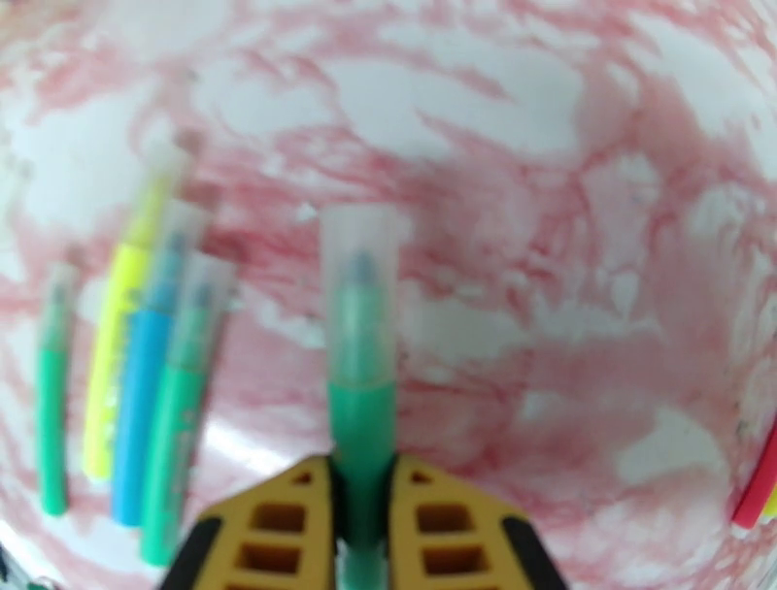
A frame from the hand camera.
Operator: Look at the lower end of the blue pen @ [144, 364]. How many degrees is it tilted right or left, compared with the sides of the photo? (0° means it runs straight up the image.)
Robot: 11 degrees left.
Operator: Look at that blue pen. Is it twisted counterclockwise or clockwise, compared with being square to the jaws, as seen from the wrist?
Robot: Clockwise.
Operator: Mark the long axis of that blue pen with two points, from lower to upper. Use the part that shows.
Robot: [126, 525] and [188, 203]
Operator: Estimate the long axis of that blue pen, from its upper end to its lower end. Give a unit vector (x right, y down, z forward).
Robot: (-0.30, 0.95, -0.02)
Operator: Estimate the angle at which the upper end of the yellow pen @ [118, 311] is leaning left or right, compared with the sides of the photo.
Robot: 13 degrees right.
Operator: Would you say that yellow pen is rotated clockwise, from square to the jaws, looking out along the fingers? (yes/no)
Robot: Yes.
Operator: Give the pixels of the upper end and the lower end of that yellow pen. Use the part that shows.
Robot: [172, 147] and [95, 479]
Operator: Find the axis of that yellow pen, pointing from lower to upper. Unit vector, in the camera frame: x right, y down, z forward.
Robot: (0.31, -0.95, 0.02)
